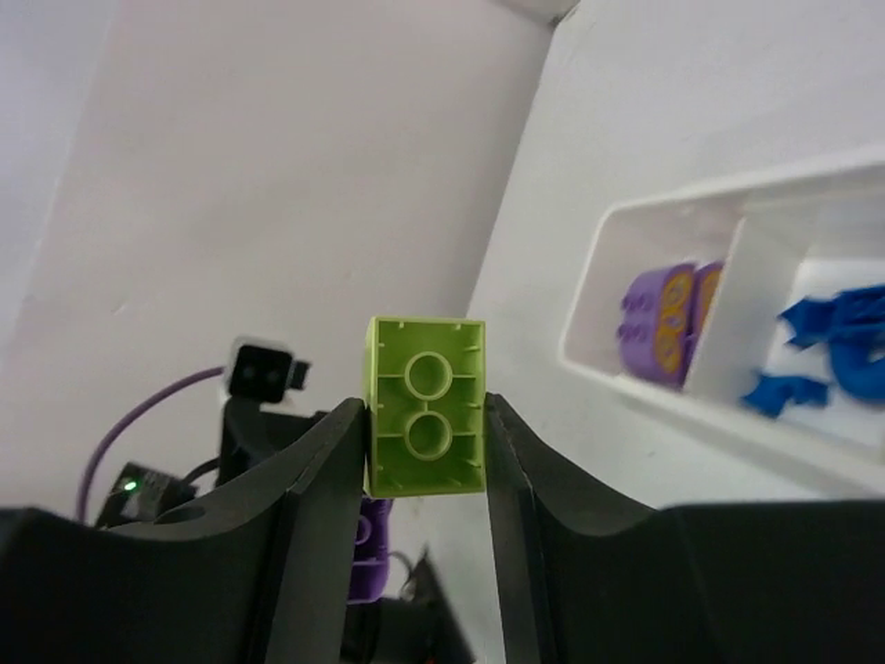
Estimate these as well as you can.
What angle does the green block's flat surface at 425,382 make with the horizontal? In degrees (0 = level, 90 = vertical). 88 degrees
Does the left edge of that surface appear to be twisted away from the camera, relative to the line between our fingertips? no
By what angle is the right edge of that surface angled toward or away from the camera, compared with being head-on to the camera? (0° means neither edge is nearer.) 13 degrees away
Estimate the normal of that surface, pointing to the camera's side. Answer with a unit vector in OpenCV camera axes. (0.26, -0.19, -0.95)
